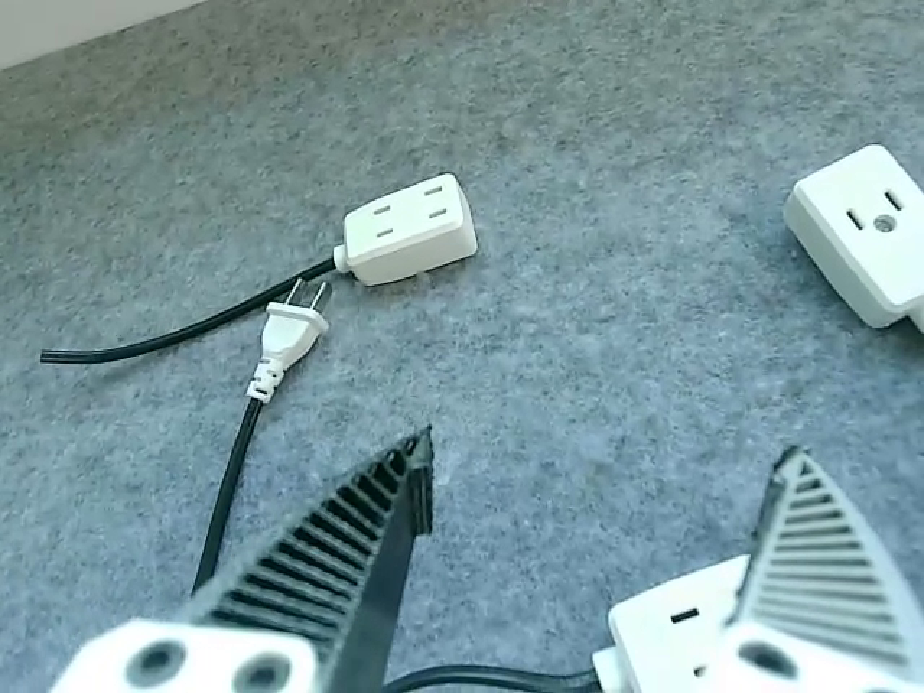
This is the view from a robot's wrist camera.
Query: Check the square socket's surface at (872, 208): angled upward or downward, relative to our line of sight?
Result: Up
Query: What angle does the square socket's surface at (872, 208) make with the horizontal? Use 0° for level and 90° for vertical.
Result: 11 degrees
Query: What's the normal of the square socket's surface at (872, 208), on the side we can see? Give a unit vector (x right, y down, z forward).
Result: (-0.25, -0.31, -0.92)
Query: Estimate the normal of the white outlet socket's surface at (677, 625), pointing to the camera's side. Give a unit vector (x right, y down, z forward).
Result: (-0.30, -0.49, -0.82)
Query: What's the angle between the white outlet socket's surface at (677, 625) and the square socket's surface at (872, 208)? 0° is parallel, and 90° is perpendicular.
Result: 13 degrees
